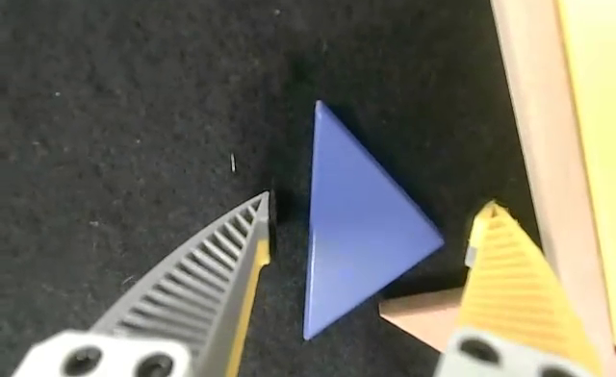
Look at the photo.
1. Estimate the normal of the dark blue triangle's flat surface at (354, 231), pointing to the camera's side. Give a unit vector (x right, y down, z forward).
[-0.13, 0.32, -0.94]
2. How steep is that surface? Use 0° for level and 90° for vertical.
1°.
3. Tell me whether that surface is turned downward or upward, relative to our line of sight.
Down.
